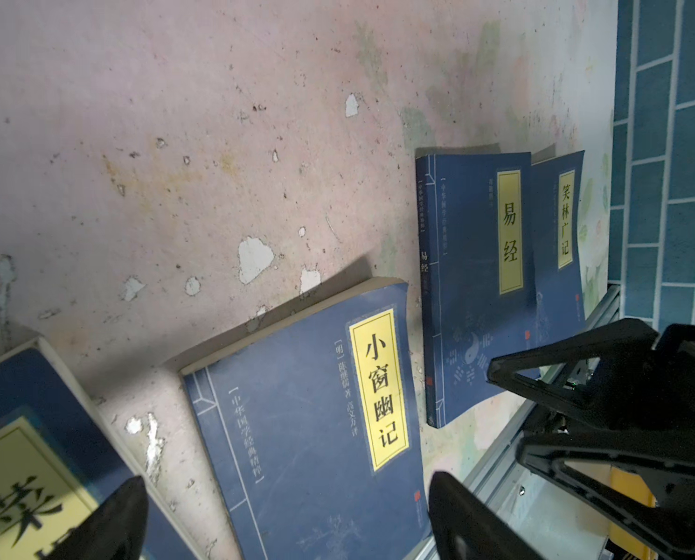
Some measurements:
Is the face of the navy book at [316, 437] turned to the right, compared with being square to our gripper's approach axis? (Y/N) Y
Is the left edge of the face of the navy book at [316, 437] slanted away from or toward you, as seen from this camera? toward
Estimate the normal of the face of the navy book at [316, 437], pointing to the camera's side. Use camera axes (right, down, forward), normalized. (0.66, 0.04, -0.75)
